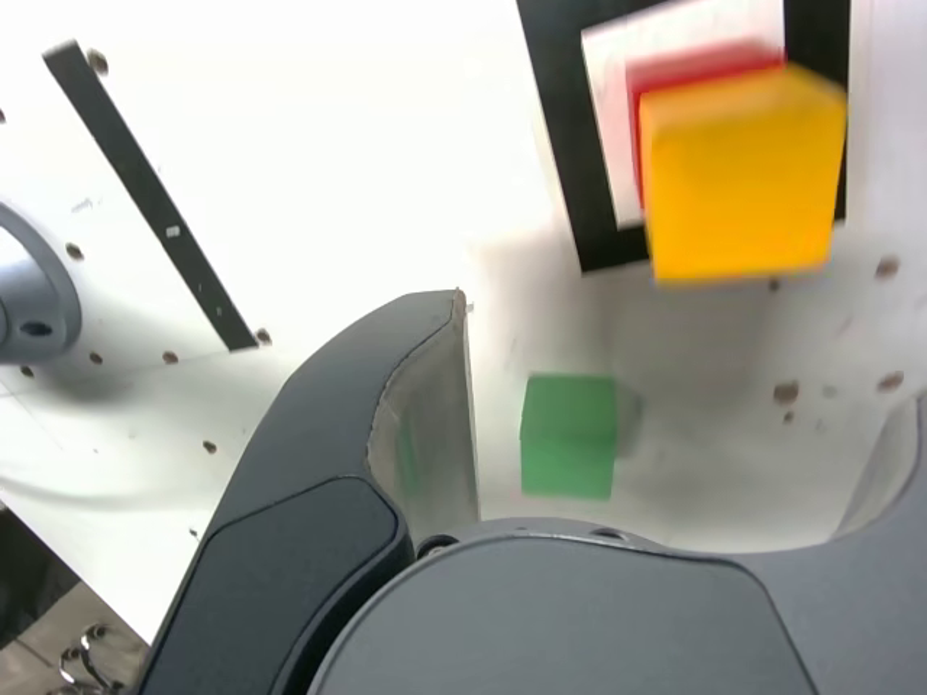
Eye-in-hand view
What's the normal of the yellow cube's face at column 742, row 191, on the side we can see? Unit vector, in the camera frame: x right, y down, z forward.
(-0.18, 0.53, -0.83)
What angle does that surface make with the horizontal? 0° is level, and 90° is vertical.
1 deg.
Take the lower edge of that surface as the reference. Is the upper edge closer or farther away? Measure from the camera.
Closer.
